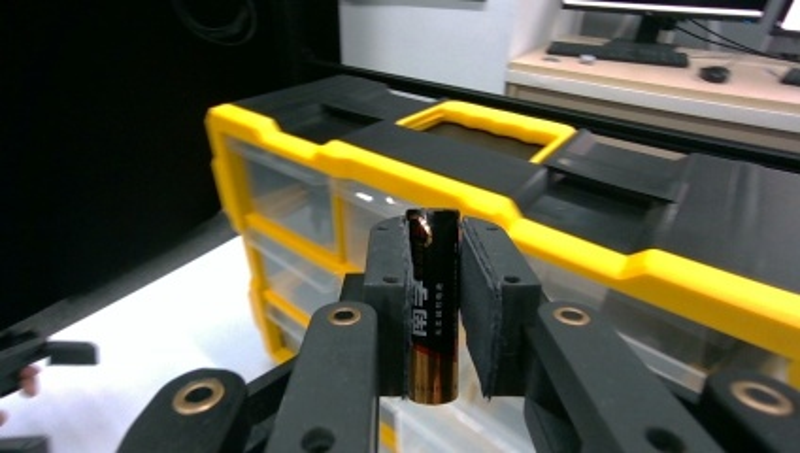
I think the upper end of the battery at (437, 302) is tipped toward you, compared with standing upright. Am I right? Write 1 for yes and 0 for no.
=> 0
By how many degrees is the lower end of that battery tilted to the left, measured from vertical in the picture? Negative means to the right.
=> 0
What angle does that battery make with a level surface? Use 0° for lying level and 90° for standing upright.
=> 55 degrees
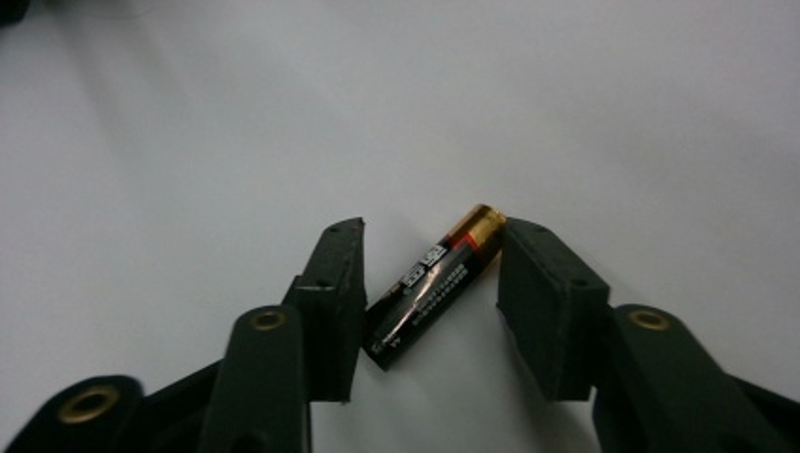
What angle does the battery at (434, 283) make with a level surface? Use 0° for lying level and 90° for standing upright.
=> 3 degrees
